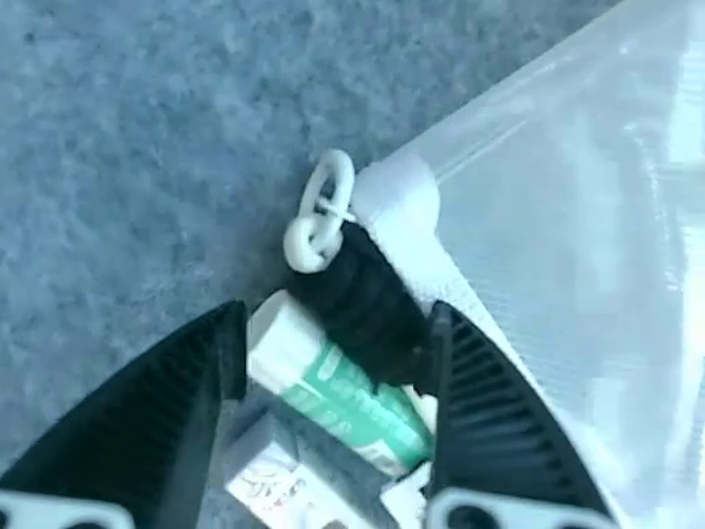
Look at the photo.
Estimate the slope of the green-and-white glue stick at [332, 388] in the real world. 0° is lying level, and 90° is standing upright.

6°

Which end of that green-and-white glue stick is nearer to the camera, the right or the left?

The left end

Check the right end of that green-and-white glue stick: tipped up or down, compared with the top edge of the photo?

Down

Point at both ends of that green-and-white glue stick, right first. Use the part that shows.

[424, 464] and [249, 319]

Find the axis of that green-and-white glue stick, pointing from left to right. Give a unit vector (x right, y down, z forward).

x=0.67, y=0.62, z=0.41

